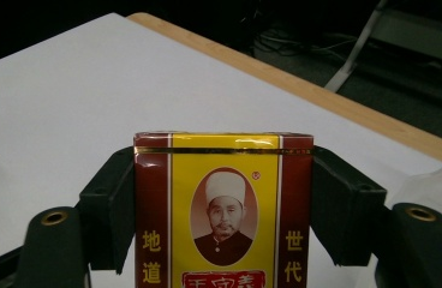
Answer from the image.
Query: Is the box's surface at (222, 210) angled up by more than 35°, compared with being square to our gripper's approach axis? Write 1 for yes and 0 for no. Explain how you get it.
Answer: Normal (right, down, forward): [0.12, 0.06, -0.99]
Fingers: [-0.09, -0.31, 0.95]
Result: 0
